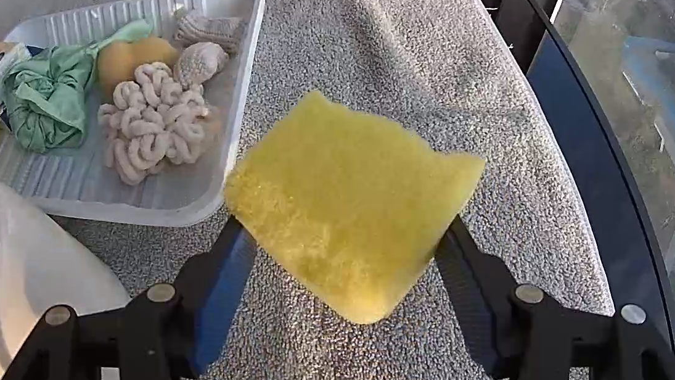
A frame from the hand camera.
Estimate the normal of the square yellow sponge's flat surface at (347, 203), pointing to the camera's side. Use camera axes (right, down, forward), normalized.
x=-0.12, y=-0.35, z=-0.93
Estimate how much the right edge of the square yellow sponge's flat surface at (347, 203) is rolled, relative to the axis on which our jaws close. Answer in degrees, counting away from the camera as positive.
-7
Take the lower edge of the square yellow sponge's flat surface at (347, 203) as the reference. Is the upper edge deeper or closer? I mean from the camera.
deeper
